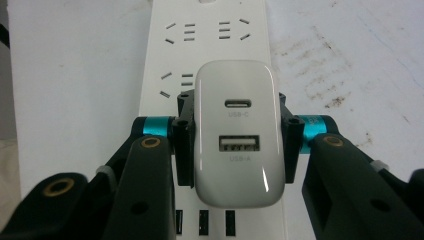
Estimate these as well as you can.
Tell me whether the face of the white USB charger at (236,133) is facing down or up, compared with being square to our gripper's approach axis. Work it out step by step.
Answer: Normal (right, down, forward): [-0.05, -0.26, -0.97]
Fingers: [-0.01, -0.31, 0.95]
Result: Up.
